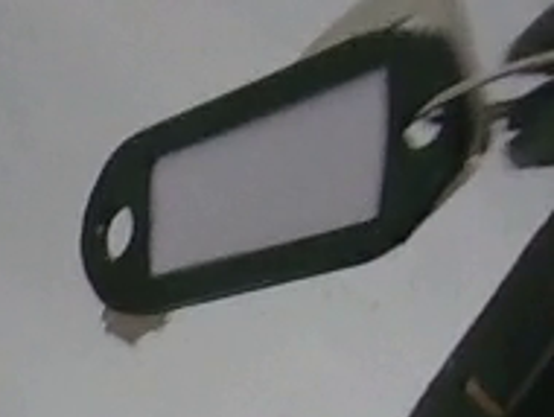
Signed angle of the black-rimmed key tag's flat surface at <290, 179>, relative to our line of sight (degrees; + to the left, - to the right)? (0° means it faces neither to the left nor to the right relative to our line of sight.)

39

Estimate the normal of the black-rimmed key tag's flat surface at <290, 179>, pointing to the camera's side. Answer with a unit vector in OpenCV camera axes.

[-0.64, -0.01, -0.77]

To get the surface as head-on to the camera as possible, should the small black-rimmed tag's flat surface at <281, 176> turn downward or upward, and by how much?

turn it down by 2 degrees

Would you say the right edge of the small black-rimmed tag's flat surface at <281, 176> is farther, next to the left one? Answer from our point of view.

nope

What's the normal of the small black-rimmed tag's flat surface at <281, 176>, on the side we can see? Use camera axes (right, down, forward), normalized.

[-0.64, -0.02, -0.77]

